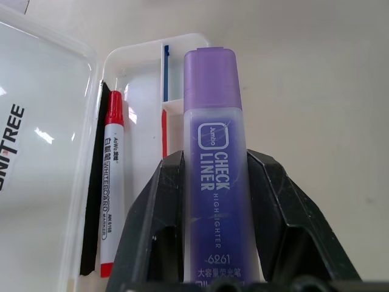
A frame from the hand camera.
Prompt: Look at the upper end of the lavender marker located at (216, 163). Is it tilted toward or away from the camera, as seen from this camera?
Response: Away.

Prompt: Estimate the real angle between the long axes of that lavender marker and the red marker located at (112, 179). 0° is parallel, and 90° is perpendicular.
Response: 5 deg.

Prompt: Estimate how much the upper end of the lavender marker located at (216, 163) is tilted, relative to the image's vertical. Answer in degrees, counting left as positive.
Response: 3

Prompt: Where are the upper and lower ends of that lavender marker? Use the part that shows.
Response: (209, 47) and (222, 286)

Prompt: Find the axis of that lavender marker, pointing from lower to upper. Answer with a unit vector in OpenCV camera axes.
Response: x=-0.01, y=-0.92, z=0.40

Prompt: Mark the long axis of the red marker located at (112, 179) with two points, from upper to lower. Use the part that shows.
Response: (115, 90) and (110, 276)

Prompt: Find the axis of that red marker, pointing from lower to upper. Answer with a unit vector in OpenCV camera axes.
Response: x=-0.11, y=-0.90, z=0.41

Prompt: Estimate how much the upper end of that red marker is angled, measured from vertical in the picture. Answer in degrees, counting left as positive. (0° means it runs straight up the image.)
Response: -2

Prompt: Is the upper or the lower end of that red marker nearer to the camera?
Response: Lower.

